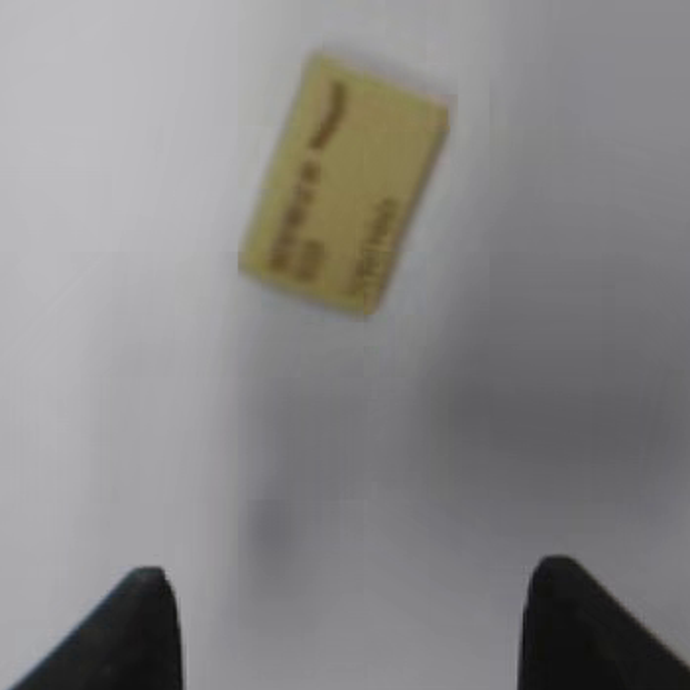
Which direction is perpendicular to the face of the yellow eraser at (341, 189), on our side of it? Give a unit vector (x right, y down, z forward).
(0.01, 0.29, -0.96)

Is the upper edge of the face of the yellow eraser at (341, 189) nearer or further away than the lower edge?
nearer

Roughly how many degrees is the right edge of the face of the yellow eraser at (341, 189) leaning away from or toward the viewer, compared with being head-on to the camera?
0 deg

